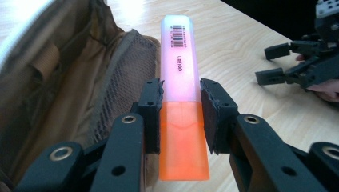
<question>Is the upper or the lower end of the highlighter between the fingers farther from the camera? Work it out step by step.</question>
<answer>Ends: upper (176,14); lower (184,180)
Axis, lower to upper (right, down, forward): [-0.01, -0.89, 0.46]
Result: upper</answer>
